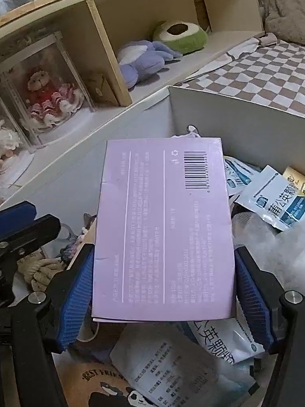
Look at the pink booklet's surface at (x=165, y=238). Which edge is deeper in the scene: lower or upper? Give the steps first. Normal (right, down, forward): [-0.09, -0.38, -0.92]
Result: upper
